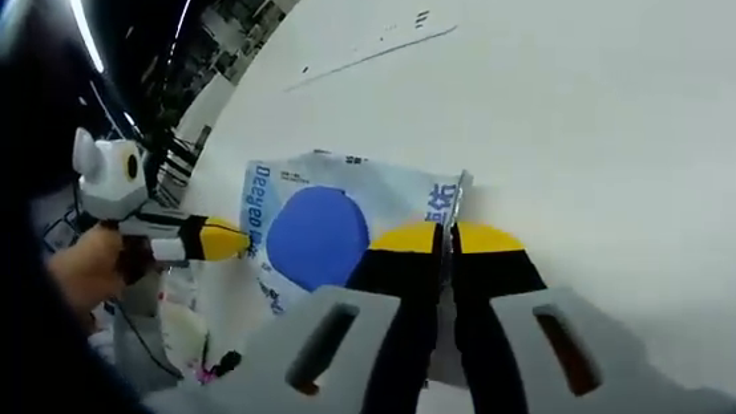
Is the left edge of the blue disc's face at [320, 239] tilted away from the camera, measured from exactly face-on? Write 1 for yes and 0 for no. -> 1
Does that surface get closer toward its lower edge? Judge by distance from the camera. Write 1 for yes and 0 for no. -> 1
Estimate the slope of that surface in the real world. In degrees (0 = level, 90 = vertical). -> 3°
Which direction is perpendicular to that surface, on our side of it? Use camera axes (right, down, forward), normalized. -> [-0.66, -0.27, -0.70]
